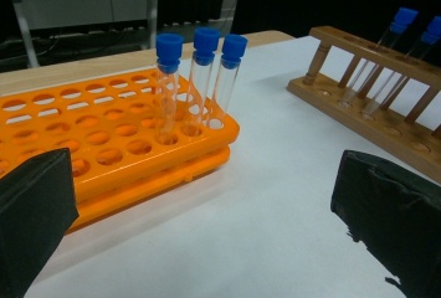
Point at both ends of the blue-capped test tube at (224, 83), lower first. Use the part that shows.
(212, 128) and (238, 35)
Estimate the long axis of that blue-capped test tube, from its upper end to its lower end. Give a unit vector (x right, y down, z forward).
[-0.23, 0.74, 0.63]
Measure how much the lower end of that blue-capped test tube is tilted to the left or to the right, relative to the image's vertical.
To the left by 15 deg.
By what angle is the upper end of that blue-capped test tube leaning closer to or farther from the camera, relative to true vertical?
Farther from the camera by 1 deg.
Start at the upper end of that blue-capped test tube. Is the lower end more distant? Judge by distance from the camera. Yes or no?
Yes.
